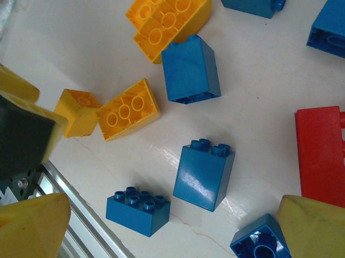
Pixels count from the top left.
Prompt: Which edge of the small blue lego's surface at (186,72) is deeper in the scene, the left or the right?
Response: The left edge

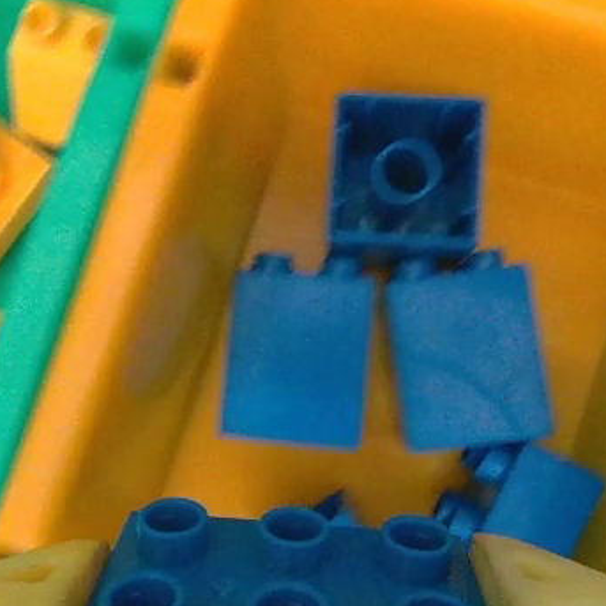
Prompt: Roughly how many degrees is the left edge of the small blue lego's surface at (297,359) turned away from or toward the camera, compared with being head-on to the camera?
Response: 3 degrees away from the camera

